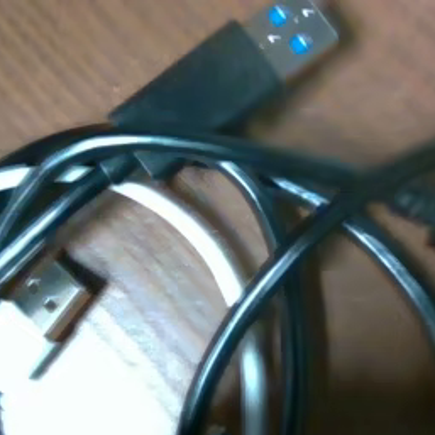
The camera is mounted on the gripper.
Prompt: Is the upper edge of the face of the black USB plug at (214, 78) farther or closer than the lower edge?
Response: farther

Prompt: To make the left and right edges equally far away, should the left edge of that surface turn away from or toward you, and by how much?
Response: turn it toward me by 1°

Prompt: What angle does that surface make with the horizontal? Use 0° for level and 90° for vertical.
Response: 5°

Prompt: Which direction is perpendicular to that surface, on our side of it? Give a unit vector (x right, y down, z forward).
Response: [-0.01, -0.16, -0.99]

